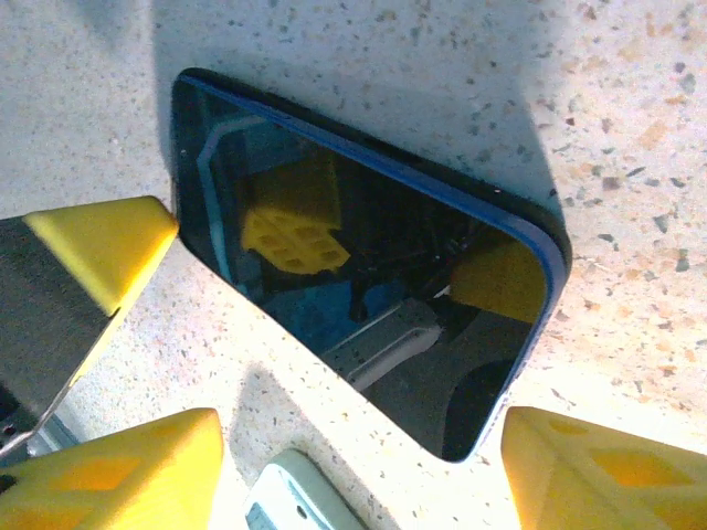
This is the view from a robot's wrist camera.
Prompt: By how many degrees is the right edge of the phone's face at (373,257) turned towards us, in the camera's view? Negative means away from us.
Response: 39

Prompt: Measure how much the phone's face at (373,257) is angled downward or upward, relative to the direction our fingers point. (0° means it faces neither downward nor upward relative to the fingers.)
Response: Upward by 4°.

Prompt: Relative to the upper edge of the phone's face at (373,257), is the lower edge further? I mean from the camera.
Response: Yep.

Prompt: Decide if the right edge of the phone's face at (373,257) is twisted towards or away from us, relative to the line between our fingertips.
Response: Towards us.

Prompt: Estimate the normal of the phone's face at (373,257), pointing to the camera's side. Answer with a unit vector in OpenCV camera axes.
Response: [-0.64, 0.30, -0.71]

